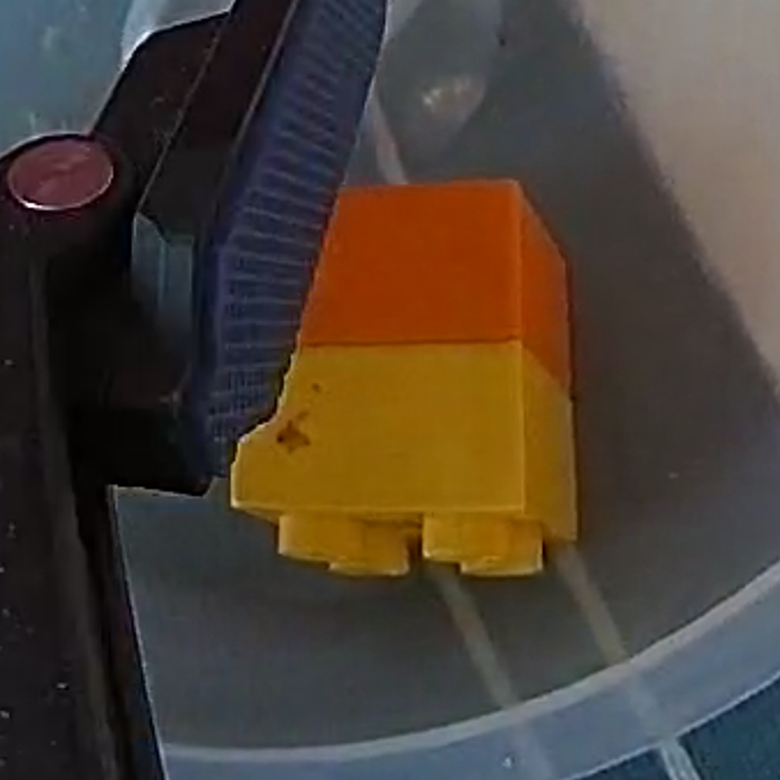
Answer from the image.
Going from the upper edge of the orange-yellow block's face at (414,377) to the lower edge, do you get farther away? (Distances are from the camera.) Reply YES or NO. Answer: NO
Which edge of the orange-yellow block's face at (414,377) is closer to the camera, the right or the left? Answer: right
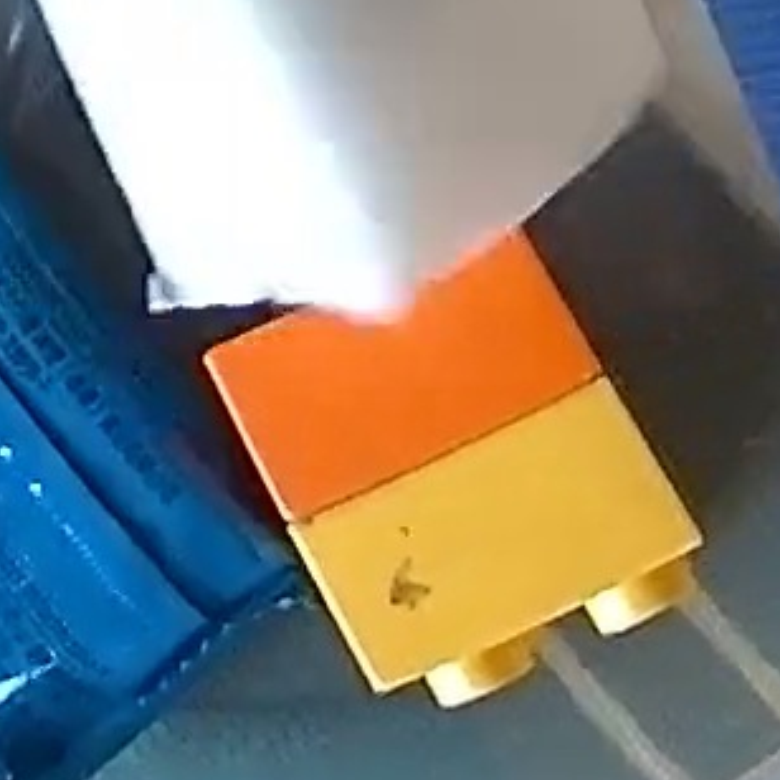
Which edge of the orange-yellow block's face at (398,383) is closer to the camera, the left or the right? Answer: right
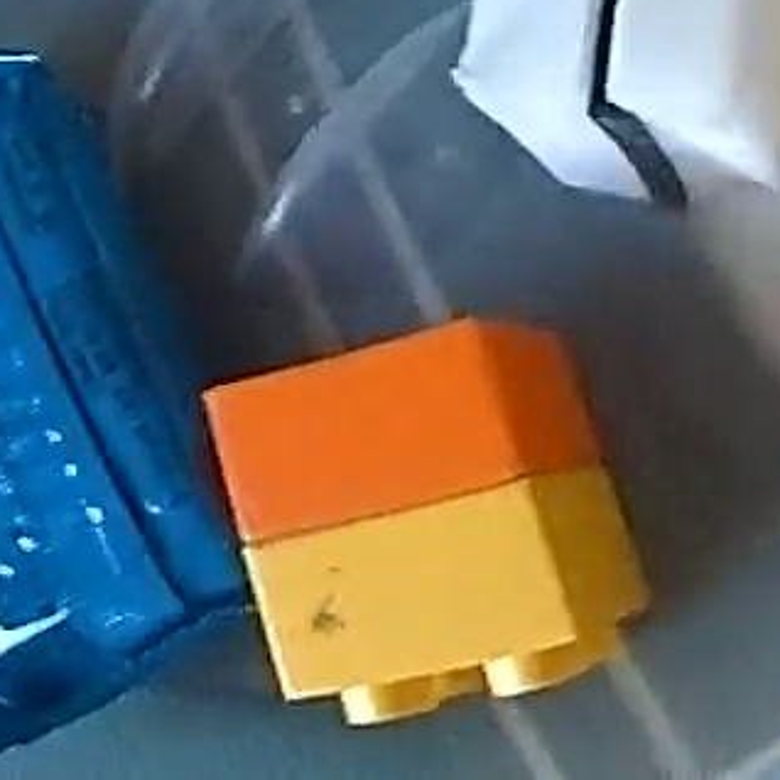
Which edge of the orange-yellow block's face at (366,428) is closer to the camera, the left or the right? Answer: right
